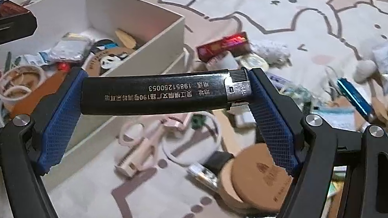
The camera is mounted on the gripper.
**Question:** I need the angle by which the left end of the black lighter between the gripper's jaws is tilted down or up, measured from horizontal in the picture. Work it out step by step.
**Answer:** Ends: left <79, 99>; right <251, 82>
Result: down by 6°

